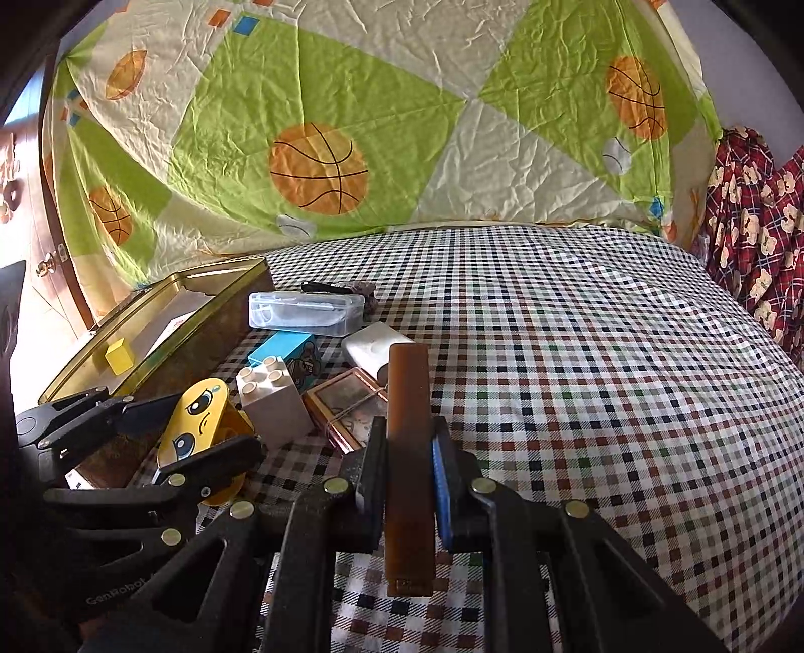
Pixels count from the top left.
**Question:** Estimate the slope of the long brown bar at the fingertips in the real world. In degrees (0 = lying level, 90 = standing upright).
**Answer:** 19 degrees.

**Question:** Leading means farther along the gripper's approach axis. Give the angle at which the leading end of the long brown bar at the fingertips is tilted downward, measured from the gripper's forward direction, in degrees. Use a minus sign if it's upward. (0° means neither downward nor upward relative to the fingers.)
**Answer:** -41

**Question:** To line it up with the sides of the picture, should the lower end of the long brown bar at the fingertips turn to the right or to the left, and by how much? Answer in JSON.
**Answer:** {"turn": "right", "degrees": 1}

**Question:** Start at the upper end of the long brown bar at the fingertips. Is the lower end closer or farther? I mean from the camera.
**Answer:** Closer.

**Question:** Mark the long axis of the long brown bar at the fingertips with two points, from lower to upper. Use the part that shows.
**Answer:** column 407, row 596 and column 410, row 342

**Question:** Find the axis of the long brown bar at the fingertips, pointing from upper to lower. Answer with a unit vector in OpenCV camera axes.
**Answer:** [-0.02, 0.79, -0.61]

